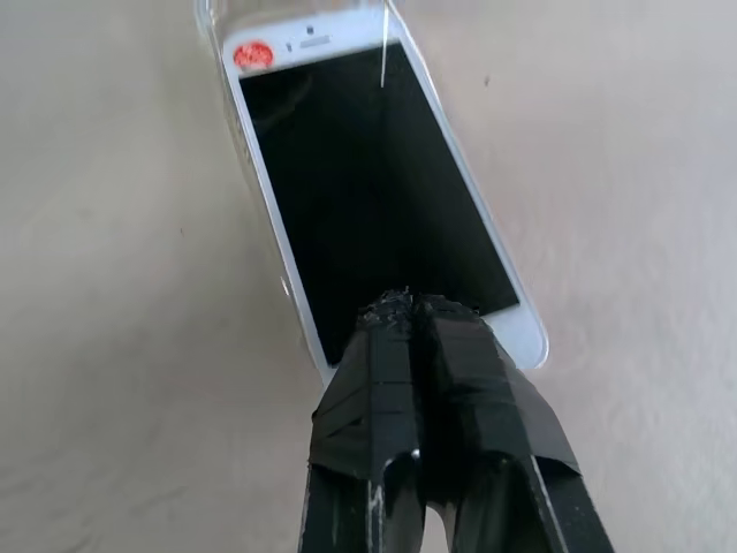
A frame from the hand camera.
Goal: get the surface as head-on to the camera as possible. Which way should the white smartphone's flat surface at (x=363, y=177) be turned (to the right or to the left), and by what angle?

turn it left by 4°

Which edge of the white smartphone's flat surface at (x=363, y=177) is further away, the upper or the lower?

upper

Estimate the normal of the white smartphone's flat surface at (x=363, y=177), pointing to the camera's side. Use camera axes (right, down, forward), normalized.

[0.08, -0.26, -0.96]

